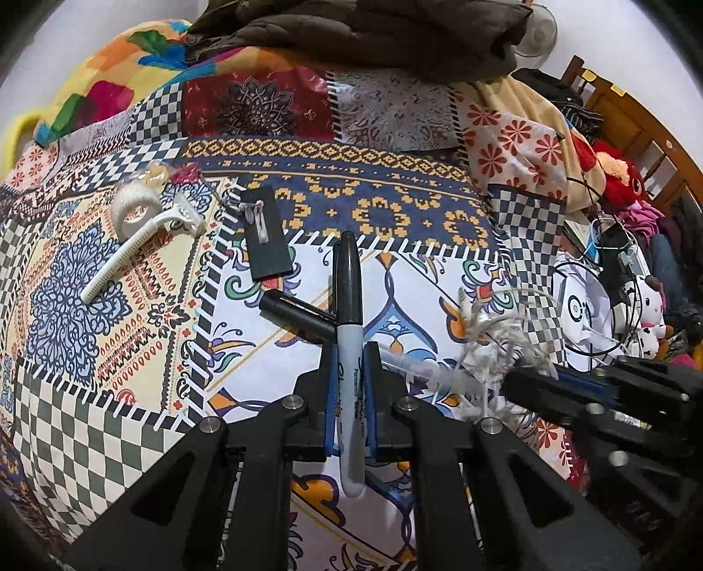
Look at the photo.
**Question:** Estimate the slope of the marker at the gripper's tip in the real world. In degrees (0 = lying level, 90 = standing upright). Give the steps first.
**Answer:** Ends: lower (353, 497); upper (347, 231)
Axis, upper to lower (right, down, forward): [0.03, 0.94, -0.35]
Up: [0.17, -0.47, -0.87]
Result: 8 degrees

